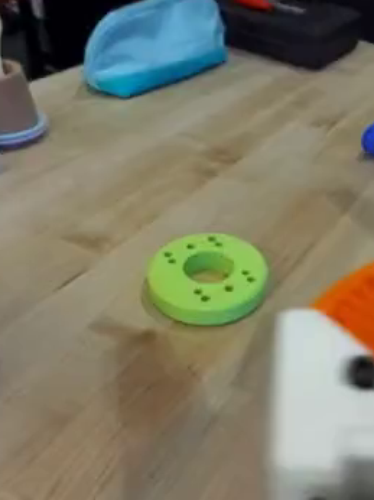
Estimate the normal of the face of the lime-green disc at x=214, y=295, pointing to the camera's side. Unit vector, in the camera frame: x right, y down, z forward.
(-0.05, -0.76, -0.65)

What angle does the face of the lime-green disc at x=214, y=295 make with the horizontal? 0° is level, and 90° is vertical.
2 degrees

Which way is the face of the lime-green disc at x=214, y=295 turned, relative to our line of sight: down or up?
up

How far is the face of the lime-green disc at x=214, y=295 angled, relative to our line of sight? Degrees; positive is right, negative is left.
-2

